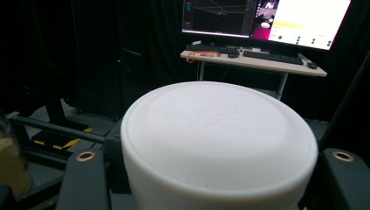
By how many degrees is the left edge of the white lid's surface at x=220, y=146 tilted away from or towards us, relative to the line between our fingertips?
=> Towards us by 1 degree.
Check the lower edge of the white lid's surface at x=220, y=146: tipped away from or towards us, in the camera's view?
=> Towards us.
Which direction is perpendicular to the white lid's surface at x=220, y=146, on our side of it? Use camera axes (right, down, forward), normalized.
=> (0.03, -0.82, -0.58)
